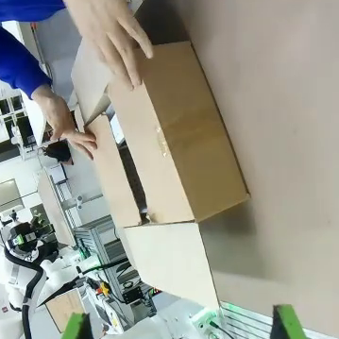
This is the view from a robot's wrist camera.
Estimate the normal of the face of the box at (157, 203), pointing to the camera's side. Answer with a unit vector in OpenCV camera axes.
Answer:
x=-0.85, y=0.31, z=-0.43
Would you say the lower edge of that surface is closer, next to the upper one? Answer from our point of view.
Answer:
No
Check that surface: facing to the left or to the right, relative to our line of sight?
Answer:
To the left
